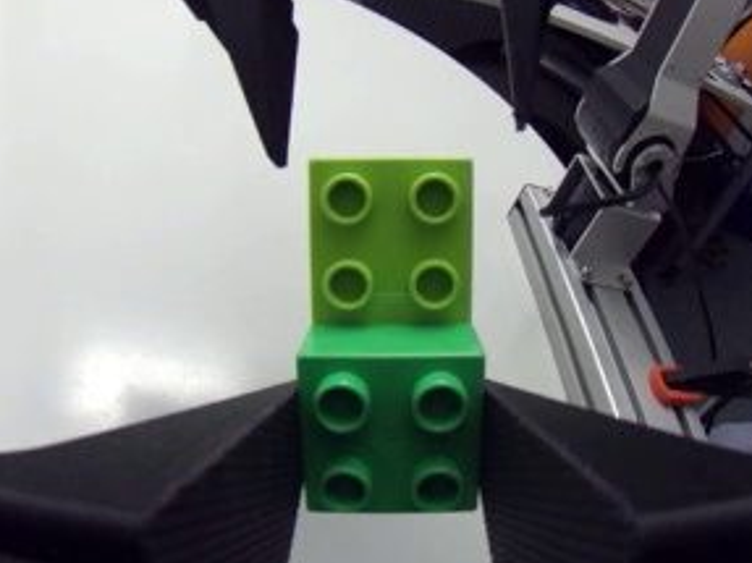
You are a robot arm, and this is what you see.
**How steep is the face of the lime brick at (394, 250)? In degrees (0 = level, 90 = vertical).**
46 degrees

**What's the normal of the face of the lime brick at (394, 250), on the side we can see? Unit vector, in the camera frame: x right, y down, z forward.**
(-0.01, -0.05, -1.00)

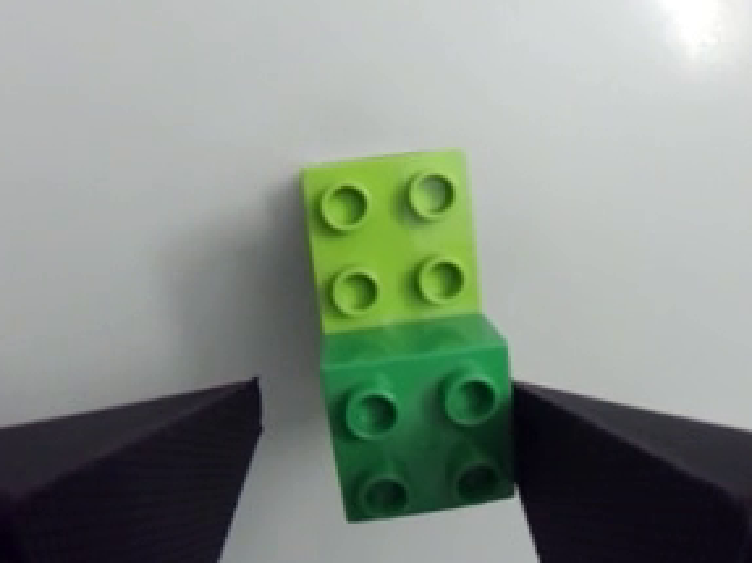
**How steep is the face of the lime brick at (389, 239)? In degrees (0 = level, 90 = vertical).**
4 degrees

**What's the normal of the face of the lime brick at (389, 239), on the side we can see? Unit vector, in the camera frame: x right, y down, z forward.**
(0.08, 0.14, -0.99)

